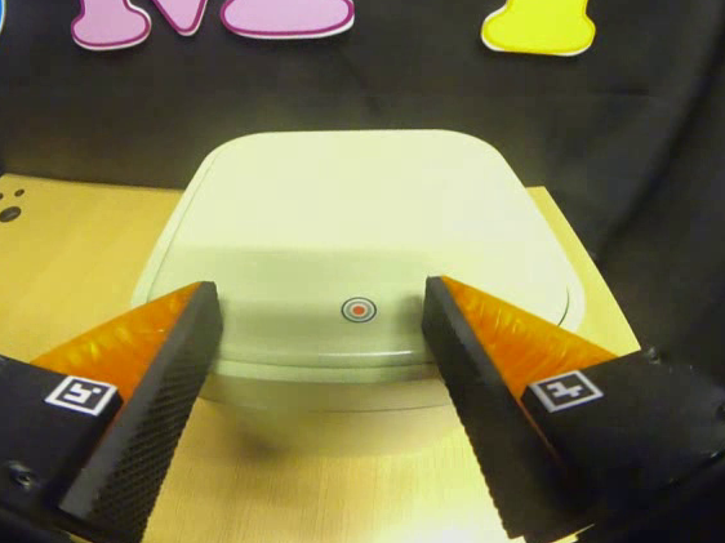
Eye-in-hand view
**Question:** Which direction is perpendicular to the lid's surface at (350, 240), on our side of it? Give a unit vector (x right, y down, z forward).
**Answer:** x=0.02, y=-0.62, z=-0.79

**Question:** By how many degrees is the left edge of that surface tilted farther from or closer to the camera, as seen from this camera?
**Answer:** 0°

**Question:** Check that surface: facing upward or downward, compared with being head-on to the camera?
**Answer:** up

